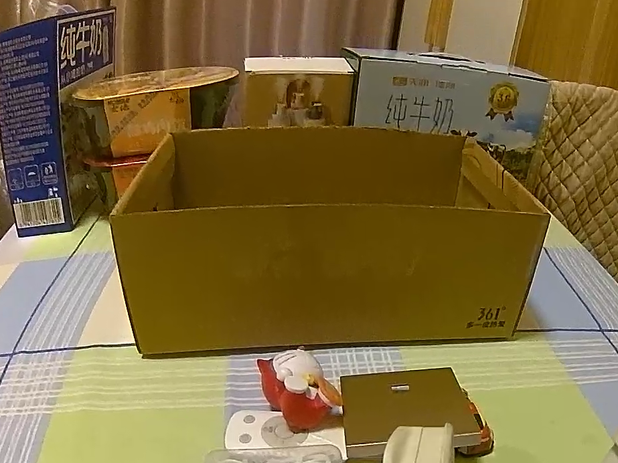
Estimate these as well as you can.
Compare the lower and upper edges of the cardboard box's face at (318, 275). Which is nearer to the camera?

the upper edge

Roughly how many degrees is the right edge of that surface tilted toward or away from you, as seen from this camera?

away from me by 6°

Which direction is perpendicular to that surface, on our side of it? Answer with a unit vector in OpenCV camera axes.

(0.06, 0.47, -0.88)

